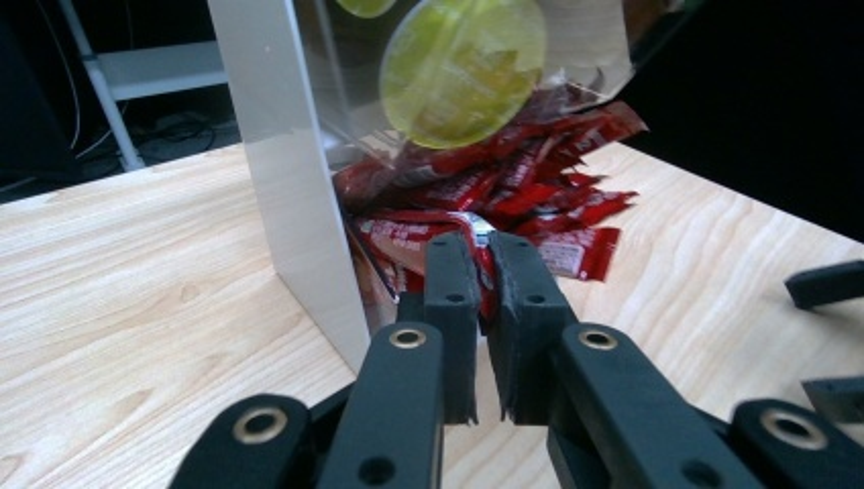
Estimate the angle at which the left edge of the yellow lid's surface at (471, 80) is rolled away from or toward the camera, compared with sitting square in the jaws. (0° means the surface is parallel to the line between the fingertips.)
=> Toward by 24°
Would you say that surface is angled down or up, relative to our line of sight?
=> Down
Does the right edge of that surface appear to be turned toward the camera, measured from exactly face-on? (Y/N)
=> N
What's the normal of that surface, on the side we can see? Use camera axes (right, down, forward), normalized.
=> [0.40, 0.80, -0.45]
